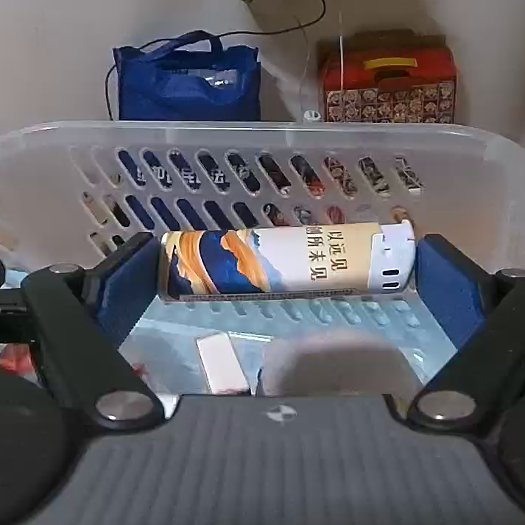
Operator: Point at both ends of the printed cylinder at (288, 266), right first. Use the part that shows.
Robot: (417, 261) and (158, 266)
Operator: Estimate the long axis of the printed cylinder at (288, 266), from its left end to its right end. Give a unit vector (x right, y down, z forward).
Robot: (1.00, -0.01, -0.05)
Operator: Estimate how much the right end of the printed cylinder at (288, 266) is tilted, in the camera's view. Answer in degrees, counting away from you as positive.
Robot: 0
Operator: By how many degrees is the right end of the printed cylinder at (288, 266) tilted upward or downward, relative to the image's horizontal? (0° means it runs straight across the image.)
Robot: Upward by 1°
